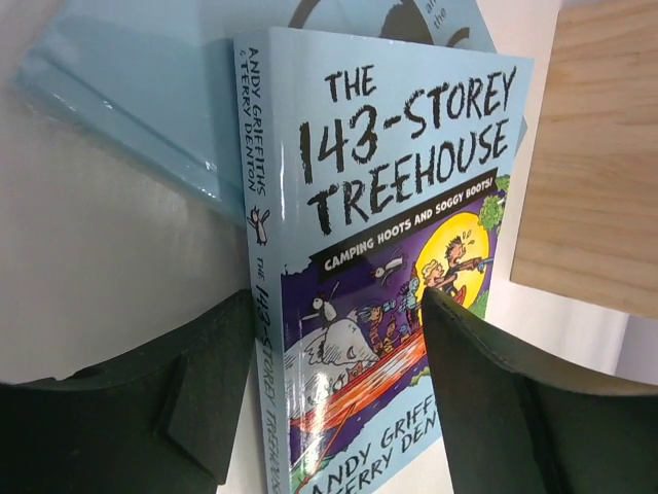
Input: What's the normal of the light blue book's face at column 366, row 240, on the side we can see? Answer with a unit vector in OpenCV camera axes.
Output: x=0.62, y=0.28, z=-0.73
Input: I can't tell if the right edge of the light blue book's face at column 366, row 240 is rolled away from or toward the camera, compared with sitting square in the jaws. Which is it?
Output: Away
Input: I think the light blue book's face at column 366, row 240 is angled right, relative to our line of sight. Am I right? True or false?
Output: True
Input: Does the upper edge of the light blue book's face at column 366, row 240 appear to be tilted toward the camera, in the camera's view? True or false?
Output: True
